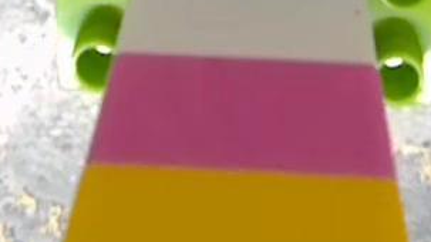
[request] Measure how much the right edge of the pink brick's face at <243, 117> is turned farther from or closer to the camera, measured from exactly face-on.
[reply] Farther by 4°
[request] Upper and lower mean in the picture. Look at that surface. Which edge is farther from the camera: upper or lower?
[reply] Upper
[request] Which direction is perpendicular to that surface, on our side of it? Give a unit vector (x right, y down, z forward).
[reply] [0.03, -0.80, -0.60]
